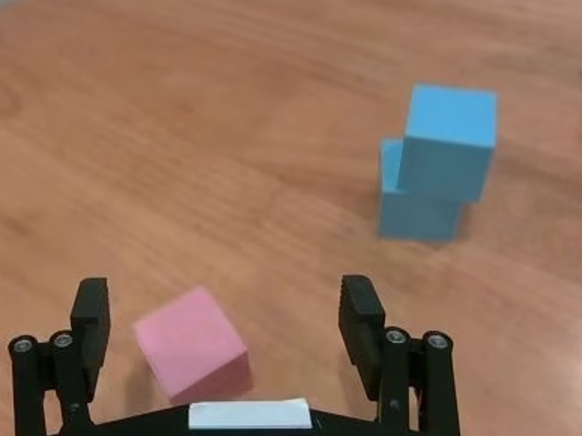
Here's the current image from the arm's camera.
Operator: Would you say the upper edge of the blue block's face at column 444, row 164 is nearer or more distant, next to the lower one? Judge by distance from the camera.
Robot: Nearer
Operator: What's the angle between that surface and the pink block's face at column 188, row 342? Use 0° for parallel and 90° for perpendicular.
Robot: 88 degrees
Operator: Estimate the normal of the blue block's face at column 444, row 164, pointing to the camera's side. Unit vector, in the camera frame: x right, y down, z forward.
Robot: x=-0.22, y=0.76, z=-0.61
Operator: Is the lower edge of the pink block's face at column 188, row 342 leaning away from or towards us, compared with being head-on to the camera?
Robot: Towards us
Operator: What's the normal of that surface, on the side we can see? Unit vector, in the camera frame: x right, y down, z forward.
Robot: x=-0.01, y=-0.61, z=-0.79
